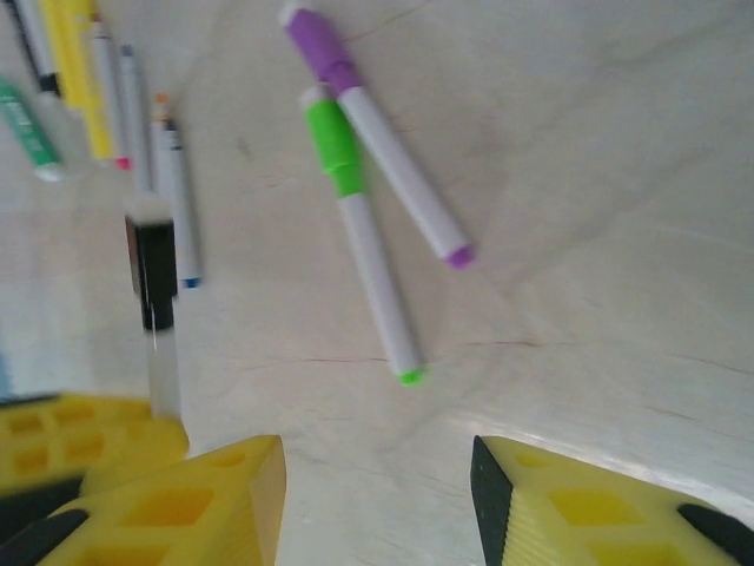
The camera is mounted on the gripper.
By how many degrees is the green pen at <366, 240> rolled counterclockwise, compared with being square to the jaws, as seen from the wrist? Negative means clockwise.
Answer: 17
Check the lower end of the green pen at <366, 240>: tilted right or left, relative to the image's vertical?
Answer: Right.
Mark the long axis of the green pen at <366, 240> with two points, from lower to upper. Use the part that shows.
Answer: <411, 386> and <318, 85>
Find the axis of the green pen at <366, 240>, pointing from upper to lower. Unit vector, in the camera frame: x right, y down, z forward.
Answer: x=0.30, y=0.94, z=0.15
